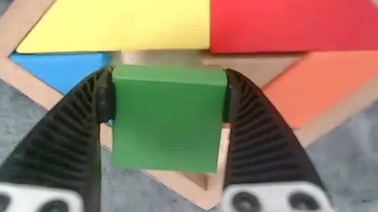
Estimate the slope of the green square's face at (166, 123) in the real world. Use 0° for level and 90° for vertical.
7°
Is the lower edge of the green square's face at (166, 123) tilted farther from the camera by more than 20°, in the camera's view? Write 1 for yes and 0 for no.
1
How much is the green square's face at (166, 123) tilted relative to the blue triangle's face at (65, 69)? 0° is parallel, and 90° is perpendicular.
9°
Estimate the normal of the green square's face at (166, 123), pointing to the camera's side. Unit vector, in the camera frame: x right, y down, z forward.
x=-0.02, y=0.54, z=-0.84
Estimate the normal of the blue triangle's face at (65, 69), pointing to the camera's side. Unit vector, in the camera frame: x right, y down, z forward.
x=0.03, y=0.65, z=-0.76
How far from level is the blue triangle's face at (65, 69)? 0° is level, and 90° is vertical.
2°
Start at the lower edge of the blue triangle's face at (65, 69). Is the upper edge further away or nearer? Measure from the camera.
nearer
